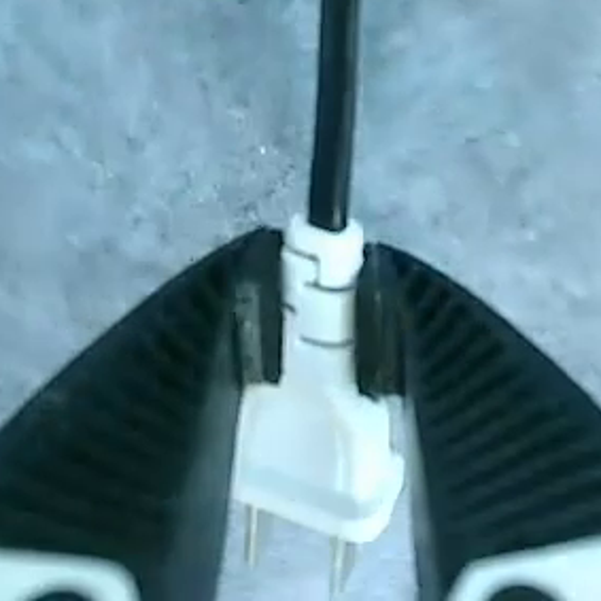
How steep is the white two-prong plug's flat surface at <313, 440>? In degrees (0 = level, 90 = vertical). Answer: 10°
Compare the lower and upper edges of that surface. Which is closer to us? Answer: the upper edge
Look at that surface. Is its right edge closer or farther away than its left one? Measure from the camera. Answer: closer
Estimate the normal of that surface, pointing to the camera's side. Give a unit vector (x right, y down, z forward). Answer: x=-0.22, y=0.54, z=-0.81
